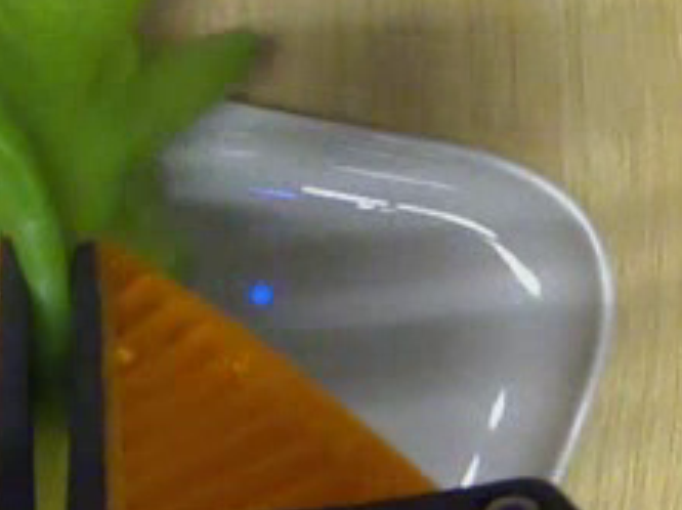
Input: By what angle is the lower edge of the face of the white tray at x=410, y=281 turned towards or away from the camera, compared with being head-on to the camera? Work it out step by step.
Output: Normal (right, down, forward): x=0.11, y=0.07, z=-0.99
Result: 6 degrees away.
